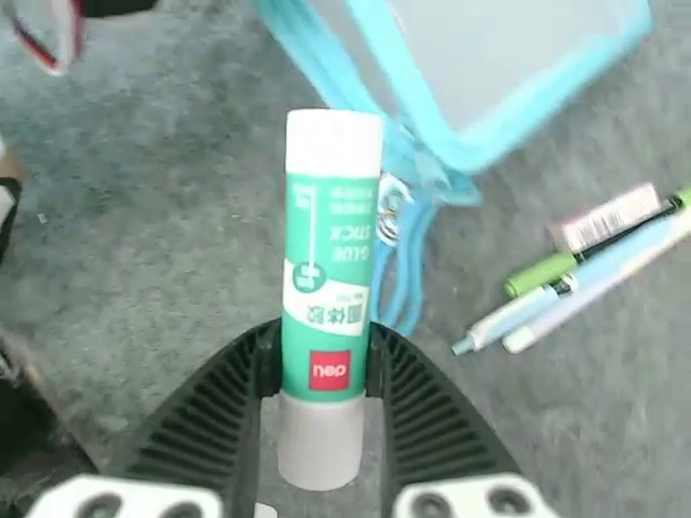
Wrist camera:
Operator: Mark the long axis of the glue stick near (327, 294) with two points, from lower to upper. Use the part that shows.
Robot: (317, 490) and (337, 110)
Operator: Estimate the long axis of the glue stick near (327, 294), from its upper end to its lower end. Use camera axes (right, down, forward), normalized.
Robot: [-0.06, 0.98, 0.19]
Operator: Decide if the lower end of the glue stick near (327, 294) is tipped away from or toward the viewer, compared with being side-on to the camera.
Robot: away
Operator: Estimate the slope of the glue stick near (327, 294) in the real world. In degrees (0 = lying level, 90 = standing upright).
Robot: 10°
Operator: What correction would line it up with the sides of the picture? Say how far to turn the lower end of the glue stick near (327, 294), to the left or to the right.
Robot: turn it 3° right
